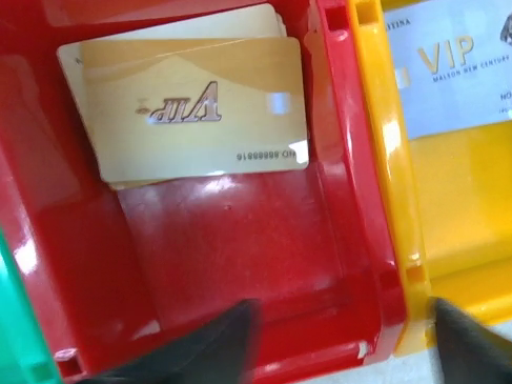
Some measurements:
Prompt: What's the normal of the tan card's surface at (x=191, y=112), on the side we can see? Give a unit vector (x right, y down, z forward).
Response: [-0.03, 0.04, -1.00]

